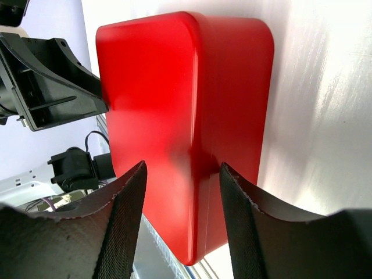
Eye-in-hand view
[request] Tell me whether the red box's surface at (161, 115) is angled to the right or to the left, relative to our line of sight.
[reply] left
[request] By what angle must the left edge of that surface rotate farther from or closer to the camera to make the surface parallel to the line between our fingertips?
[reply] turn it closer to the camera by 54°
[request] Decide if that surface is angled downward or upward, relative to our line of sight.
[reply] down
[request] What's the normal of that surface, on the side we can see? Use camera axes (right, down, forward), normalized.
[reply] x=-0.82, y=0.22, z=-0.53
